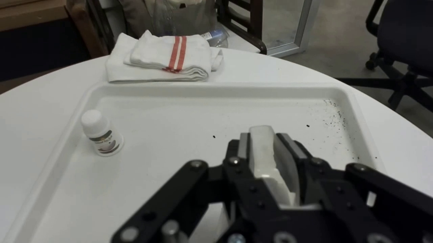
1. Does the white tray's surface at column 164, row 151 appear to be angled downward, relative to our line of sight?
No.
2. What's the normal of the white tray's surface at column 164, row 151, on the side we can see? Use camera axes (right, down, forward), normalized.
(-0.05, -0.66, -0.75)
